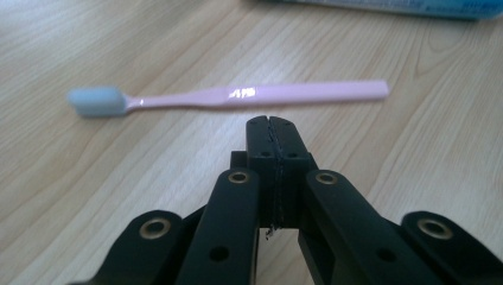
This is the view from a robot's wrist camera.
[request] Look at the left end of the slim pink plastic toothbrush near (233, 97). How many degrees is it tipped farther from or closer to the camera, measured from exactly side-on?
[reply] Closer by 6°
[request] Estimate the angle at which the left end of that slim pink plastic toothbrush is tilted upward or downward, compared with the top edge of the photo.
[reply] Down by 3°
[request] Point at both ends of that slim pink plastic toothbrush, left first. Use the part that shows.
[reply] (69, 106) and (388, 89)
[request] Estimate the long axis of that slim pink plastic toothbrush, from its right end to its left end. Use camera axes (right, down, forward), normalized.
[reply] x=-0.99, y=0.08, z=-0.13
